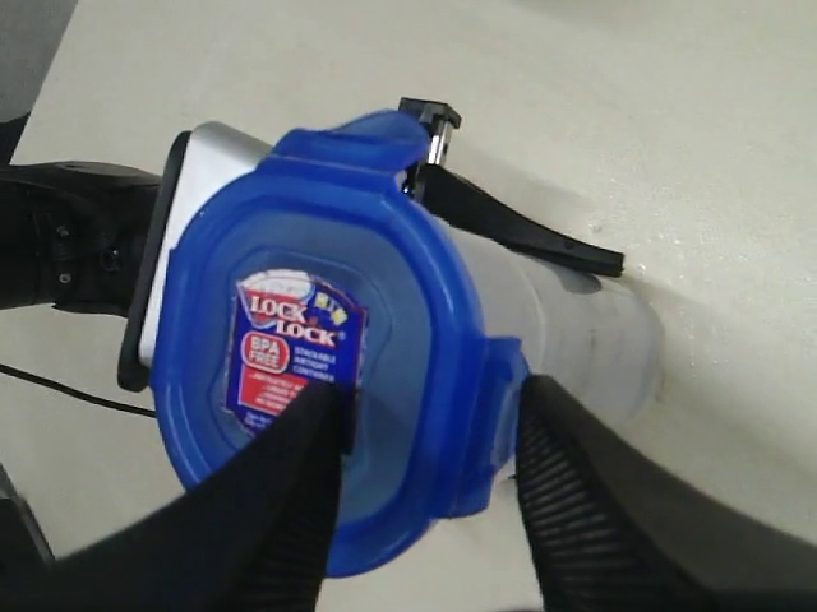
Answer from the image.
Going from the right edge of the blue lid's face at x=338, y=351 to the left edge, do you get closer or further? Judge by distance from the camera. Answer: Further.
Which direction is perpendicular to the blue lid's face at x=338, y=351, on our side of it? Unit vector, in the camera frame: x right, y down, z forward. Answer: x=-0.50, y=0.01, z=-0.87
